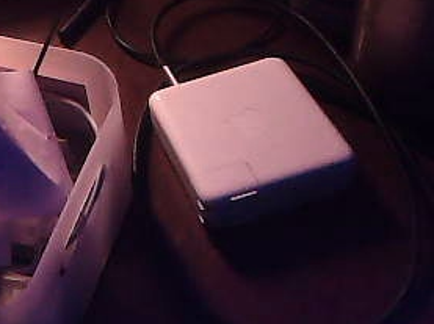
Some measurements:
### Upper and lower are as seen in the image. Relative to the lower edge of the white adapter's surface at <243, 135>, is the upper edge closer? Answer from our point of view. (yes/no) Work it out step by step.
Normal (right, down, forward): x=0.03, y=-0.57, z=-0.82
Result: No

